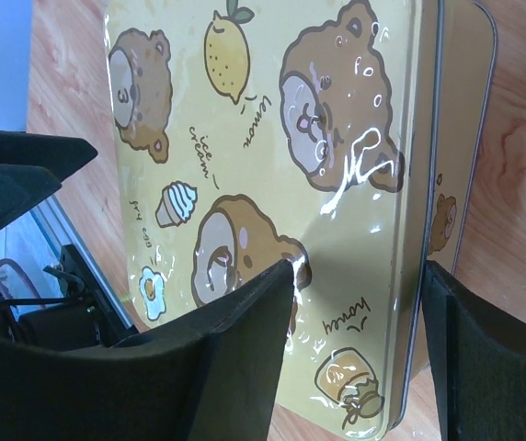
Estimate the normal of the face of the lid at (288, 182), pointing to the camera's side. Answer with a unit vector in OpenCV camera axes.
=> [-0.74, 0.17, -0.65]
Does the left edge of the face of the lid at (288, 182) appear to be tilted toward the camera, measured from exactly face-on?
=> No.
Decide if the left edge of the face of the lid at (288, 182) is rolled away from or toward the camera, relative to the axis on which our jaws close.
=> Away.
